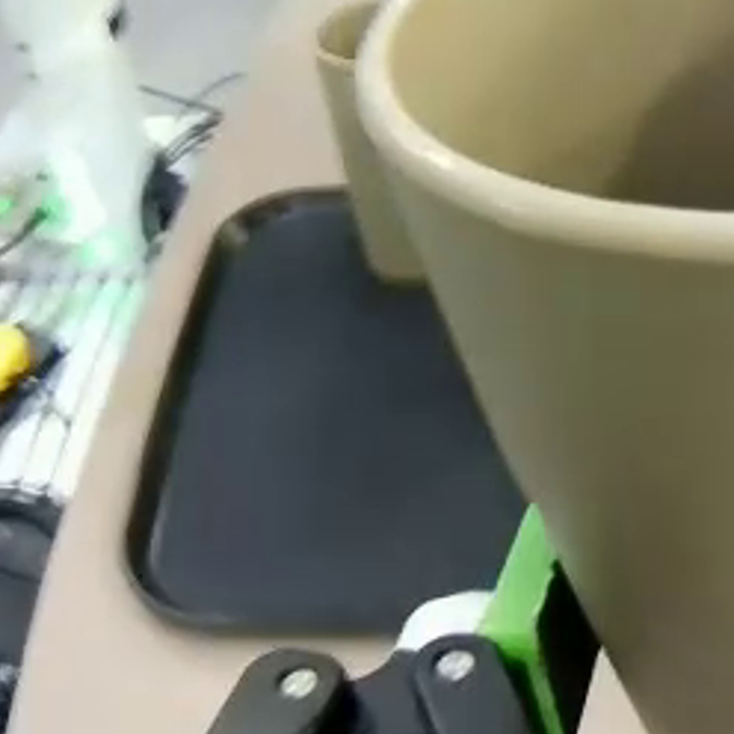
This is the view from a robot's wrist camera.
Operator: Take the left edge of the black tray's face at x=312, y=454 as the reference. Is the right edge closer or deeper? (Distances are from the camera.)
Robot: closer
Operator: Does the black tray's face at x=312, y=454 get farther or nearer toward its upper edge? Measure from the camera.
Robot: farther
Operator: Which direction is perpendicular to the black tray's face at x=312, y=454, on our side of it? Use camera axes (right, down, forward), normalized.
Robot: [-0.18, -0.71, -0.68]
